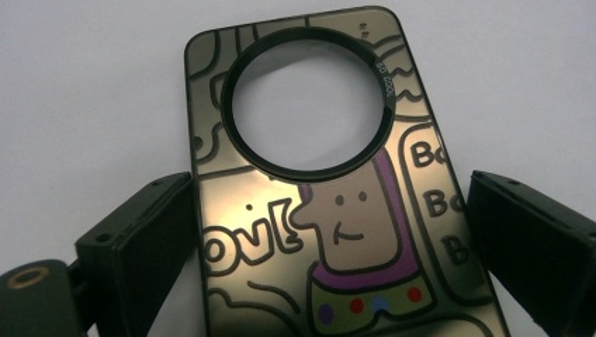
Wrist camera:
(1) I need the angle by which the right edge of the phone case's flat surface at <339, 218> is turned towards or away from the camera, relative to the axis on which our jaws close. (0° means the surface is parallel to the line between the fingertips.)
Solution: towards by 2 degrees
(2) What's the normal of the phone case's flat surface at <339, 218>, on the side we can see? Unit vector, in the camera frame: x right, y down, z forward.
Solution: [-0.03, -0.28, -0.96]
